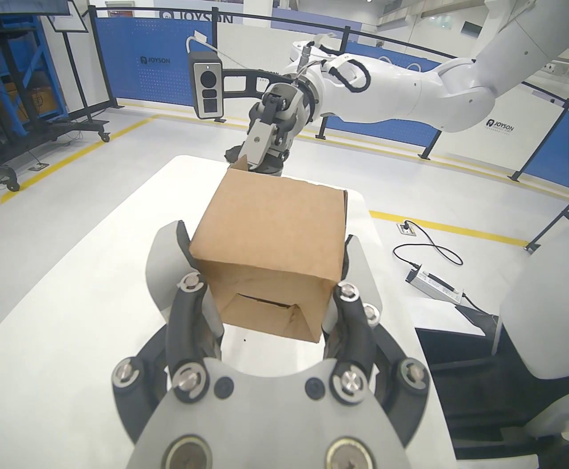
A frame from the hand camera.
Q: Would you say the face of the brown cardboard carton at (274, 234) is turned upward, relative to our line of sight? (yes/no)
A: yes
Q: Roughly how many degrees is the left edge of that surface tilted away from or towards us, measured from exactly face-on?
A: towards by 8°
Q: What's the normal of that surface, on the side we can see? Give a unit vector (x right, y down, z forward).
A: (0.15, -0.59, -0.79)
